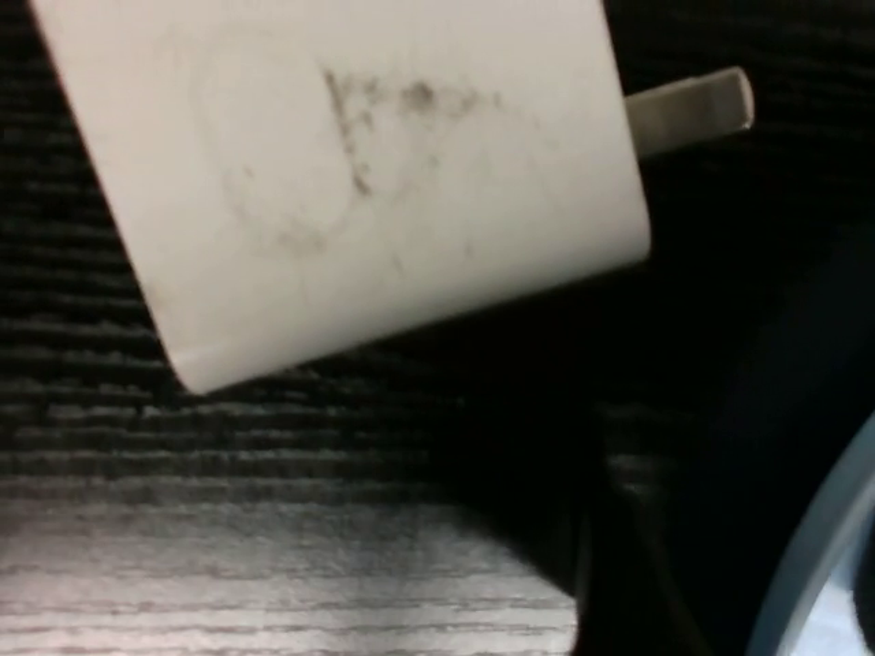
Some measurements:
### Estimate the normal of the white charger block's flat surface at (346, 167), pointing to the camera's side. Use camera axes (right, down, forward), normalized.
[0.12, 0.15, -0.98]

